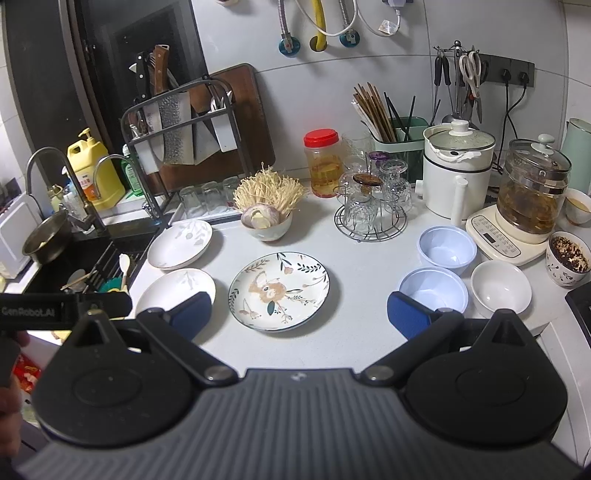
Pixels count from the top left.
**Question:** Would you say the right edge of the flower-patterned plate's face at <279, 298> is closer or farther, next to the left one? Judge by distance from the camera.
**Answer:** closer

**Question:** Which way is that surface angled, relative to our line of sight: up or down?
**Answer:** up

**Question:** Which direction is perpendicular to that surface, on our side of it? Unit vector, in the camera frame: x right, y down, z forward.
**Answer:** (-0.18, -0.75, -0.63)

